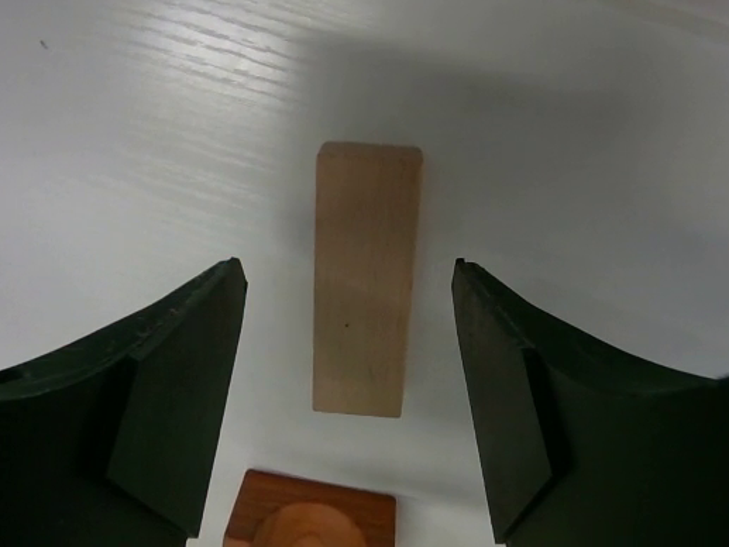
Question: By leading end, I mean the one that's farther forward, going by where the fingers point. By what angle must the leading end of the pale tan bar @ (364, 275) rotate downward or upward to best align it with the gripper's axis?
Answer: Turn it 61 degrees down

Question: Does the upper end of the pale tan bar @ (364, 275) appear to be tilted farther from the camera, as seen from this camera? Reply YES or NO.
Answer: NO

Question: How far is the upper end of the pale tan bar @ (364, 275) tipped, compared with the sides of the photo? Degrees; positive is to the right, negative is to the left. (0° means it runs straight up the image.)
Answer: 3

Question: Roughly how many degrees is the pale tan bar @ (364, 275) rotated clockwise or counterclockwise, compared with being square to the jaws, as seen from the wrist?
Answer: 4 degrees CW

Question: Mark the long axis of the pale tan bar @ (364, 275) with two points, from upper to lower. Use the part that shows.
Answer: (371, 143) and (356, 415)

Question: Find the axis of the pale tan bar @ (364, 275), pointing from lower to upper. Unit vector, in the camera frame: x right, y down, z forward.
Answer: x=0.05, y=-0.89, z=-0.46

